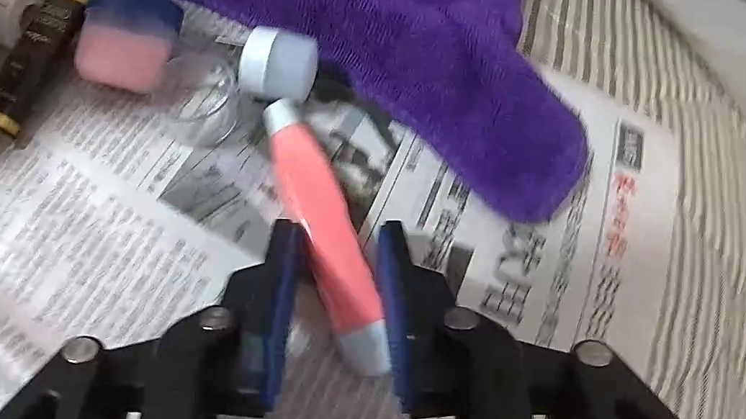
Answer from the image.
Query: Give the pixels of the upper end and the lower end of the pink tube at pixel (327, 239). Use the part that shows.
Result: (279, 100) and (378, 375)
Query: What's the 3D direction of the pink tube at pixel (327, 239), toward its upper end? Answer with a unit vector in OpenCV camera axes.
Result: x=-0.36, y=-0.88, z=0.32
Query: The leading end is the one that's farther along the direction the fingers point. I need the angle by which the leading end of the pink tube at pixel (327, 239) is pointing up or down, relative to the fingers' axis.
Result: Up by 42 degrees
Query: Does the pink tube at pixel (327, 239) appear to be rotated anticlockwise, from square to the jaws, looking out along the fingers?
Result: Yes
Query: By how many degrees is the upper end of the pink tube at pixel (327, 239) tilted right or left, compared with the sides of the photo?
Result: Left by 20 degrees
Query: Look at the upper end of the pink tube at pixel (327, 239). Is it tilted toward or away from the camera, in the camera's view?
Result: Away from the camera
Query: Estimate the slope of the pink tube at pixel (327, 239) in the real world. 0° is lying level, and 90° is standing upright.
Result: 3 degrees
